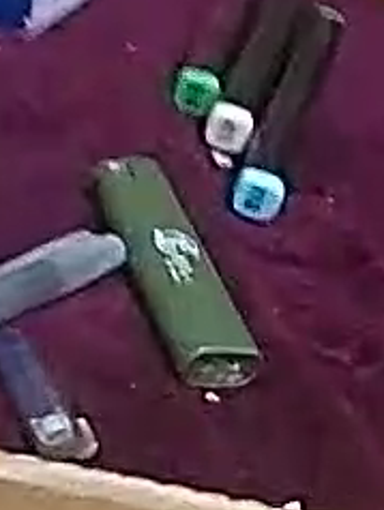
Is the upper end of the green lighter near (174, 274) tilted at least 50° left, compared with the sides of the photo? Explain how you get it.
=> Ends: upper (115, 157); lower (232, 393)
Result: nope
